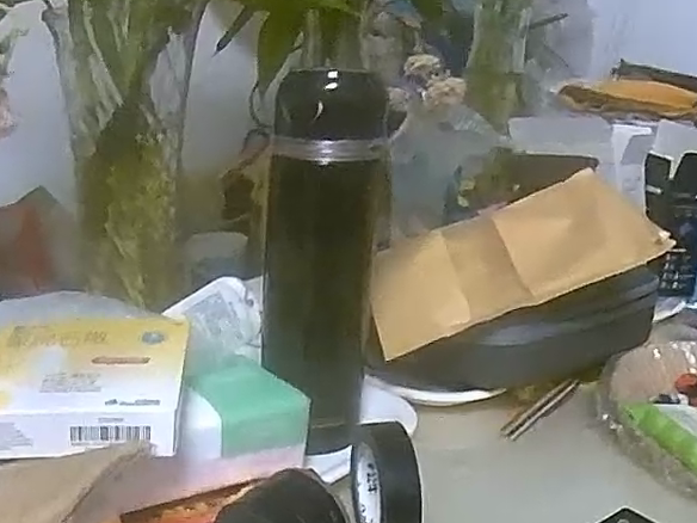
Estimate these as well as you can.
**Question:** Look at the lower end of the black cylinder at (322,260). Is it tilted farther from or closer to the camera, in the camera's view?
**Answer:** Farther from the camera

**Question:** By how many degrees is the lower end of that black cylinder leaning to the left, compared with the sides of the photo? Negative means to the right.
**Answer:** 1

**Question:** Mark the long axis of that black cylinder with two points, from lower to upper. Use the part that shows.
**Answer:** (321,454) and (330,69)

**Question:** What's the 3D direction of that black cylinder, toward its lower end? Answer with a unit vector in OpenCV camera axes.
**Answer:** x=-0.02, y=0.97, z=0.25

